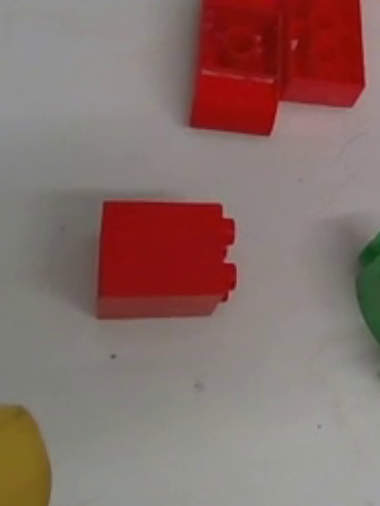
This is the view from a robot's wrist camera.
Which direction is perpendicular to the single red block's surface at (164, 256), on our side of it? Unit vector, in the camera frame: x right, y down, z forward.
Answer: (0.11, -0.25, -0.96)
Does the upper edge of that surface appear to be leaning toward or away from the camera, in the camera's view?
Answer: Away
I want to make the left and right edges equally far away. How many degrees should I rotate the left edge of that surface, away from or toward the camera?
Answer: Turn it 5° away from the camera
